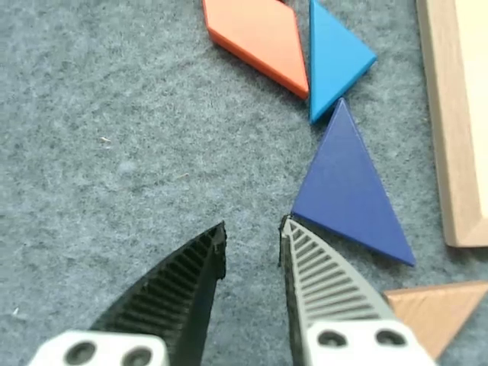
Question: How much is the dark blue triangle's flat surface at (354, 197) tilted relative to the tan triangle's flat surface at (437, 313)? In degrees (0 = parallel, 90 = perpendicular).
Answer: 2°.

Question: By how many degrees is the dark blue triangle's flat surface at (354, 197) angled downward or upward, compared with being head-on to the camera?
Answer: Up by 4°.

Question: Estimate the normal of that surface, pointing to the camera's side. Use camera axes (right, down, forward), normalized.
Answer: (-0.12, -0.11, -0.99)

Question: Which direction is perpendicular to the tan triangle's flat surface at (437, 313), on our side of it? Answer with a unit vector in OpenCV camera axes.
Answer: (-0.14, -0.12, -0.98)

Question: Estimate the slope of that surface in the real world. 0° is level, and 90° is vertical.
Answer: 2°.

